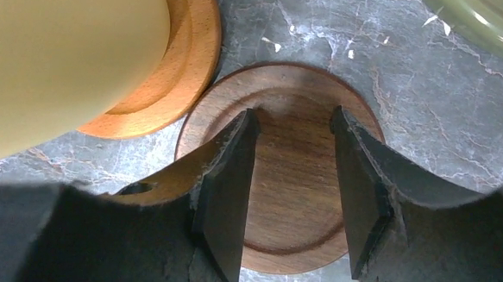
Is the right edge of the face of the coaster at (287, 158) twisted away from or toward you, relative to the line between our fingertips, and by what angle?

2° toward

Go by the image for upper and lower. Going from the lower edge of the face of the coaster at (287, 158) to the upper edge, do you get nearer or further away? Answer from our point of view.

nearer

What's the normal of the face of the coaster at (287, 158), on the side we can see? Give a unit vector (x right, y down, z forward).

(-0.16, 0.23, -0.96)

